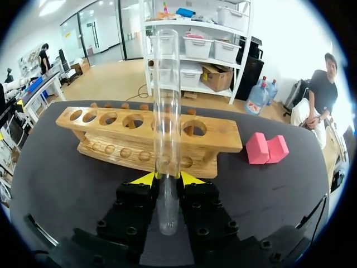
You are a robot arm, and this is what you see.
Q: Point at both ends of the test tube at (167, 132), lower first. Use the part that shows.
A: (169, 235) and (167, 29)
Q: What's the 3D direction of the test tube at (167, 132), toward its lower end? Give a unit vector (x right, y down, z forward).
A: (0.01, 1.00, 0.02)
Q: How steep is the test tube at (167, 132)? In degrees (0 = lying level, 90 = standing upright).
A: 38 degrees
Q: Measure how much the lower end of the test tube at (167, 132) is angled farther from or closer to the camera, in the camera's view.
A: farther by 1 degree
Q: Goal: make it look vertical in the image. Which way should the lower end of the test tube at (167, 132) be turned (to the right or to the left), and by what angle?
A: turn it left by 1 degree
